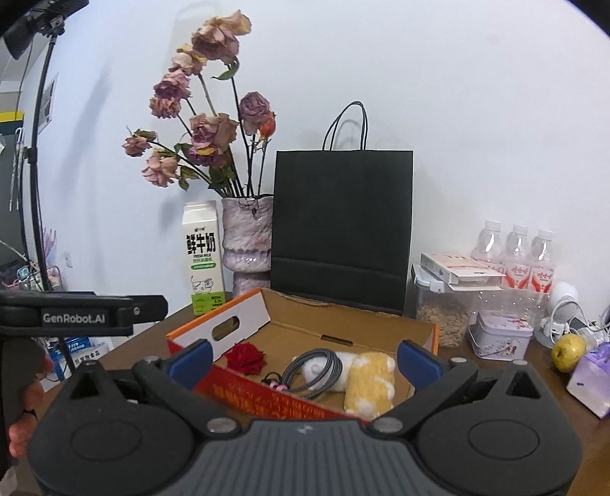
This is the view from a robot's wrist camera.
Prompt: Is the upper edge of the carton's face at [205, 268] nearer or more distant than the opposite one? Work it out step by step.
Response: Normal (right, down, forward): [0.24, 0.20, -0.95]
Result: Nearer.

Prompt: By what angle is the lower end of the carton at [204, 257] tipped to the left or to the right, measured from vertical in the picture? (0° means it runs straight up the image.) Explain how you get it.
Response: Ends: lower [211, 313]; upper [199, 201]
Result: Right by 6°.

